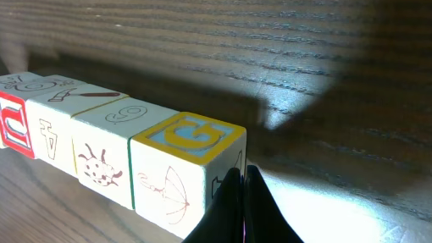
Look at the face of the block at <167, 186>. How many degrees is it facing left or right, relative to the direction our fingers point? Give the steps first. Normal (right, down, forward): [-0.51, 0.31, -0.80]
Fingers: [0.08, -0.52, 0.85]
Result: 27° left
